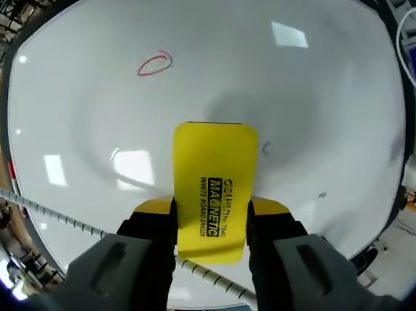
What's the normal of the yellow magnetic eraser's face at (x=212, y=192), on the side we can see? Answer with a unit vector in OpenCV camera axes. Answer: (-0.05, 0.18, -0.98)
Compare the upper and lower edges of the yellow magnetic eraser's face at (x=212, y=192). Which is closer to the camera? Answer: upper
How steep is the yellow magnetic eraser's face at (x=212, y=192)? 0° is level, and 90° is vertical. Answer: 4°
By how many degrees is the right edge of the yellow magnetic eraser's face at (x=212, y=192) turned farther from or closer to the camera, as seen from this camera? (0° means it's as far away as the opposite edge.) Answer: closer by 1°
